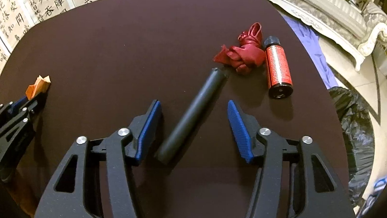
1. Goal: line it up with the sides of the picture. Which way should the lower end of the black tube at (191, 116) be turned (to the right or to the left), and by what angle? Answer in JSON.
{"turn": "right", "degrees": 34}
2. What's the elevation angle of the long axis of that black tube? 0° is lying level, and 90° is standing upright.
1 deg.
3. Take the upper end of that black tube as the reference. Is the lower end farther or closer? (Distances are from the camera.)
Closer.
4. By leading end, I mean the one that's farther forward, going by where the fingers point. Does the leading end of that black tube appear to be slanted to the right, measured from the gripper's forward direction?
Yes.
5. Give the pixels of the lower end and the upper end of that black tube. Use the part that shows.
(160, 161) and (221, 69)
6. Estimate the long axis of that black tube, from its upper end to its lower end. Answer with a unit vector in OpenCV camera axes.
[-0.52, 0.79, -0.33]
